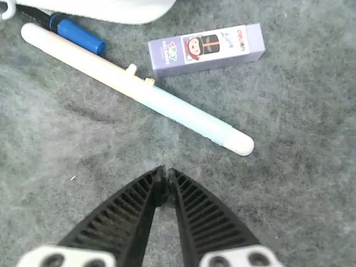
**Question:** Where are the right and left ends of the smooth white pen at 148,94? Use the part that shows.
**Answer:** 253,149 and 21,28

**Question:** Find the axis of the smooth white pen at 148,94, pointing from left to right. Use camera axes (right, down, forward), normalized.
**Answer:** (0.88, 0.47, -0.10)

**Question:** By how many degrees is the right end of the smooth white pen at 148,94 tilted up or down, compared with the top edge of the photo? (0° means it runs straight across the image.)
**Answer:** down by 28°

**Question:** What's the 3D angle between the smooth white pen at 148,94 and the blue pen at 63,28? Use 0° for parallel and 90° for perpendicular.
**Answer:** 1°

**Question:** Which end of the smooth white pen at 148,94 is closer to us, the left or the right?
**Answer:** right

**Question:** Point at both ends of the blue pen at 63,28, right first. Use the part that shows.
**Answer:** 104,48 and 16,5

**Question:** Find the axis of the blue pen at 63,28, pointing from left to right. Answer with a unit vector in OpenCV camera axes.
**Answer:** (0.89, 0.46, -0.09)

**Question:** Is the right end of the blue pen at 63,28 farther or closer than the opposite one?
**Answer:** closer

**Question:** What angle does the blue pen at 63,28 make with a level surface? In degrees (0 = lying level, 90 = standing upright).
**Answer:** 0°

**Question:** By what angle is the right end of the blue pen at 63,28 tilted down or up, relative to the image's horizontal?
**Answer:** down by 26°

